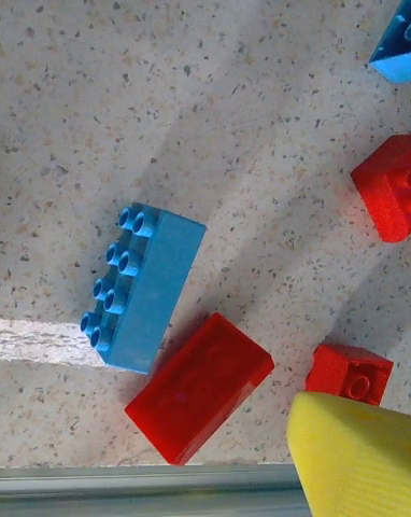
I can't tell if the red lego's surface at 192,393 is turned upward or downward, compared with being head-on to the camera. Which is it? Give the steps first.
Normal (right, down, forward): x=-0.25, y=-0.48, z=-0.84
Result: up
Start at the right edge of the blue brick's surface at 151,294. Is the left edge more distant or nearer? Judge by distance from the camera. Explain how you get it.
Normal (right, down, forward): x=0.47, y=0.21, z=-0.85
Result: nearer
